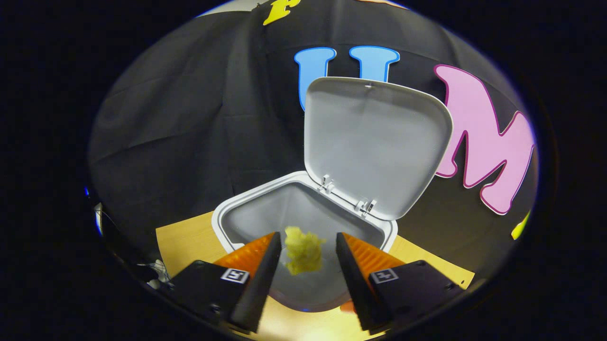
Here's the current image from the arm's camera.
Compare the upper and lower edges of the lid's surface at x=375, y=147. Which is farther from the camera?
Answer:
lower
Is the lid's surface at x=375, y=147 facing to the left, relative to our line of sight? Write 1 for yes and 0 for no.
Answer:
1
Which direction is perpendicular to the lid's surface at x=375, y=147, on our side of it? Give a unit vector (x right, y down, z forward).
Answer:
(-0.73, 0.36, -0.58)
